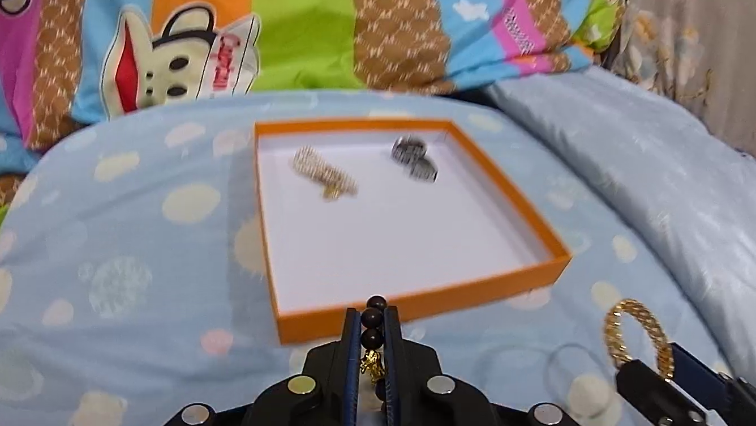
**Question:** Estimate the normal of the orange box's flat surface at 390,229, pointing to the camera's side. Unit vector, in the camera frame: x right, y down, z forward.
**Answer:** [0.16, -0.73, -0.67]

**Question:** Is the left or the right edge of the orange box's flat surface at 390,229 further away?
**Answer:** The right edge.

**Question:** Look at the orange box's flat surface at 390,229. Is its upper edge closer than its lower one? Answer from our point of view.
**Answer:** No.

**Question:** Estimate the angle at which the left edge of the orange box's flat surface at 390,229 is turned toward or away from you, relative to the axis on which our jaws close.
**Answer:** 8° toward me.

